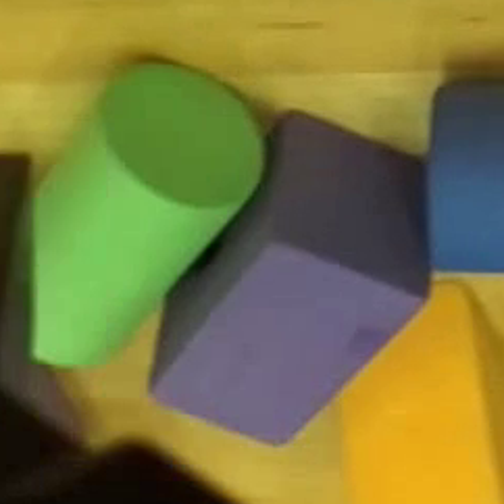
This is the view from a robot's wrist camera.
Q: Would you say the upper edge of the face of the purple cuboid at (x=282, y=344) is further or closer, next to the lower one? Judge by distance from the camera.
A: closer
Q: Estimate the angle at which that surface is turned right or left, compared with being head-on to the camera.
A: 6 degrees left
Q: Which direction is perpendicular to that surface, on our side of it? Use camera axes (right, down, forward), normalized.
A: (-0.07, 0.76, -0.65)
